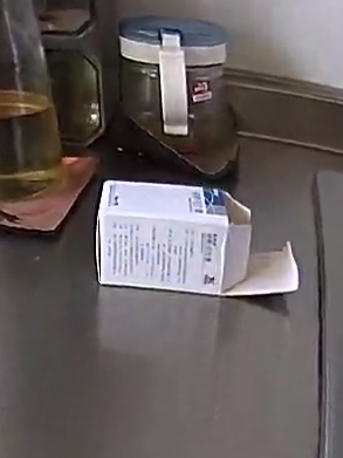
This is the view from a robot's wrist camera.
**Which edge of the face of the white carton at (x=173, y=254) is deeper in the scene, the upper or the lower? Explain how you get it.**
Normal (right, down, forward): [0.01, 0.43, -0.90]
Result: The lower edge

